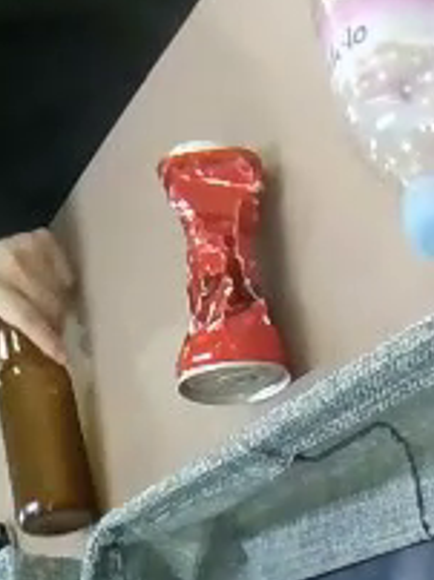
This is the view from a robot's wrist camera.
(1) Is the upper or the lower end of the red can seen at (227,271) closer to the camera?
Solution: The lower end
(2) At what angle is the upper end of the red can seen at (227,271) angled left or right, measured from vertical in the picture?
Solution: Left by 6°
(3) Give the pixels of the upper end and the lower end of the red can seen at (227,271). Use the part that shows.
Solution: (212,142) and (238,401)
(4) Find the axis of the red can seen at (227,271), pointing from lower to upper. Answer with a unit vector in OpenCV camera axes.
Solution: (-0.06, -0.85, 0.52)
